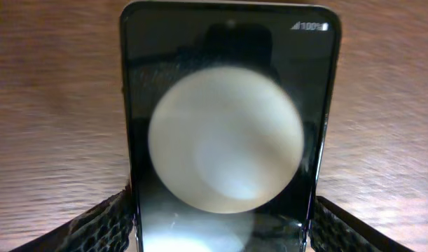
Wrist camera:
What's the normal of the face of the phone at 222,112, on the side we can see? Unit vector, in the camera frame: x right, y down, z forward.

(-0.02, 0.25, -0.97)

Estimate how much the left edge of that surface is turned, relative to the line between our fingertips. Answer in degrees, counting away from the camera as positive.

-1

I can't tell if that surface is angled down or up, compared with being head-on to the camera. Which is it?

Down.

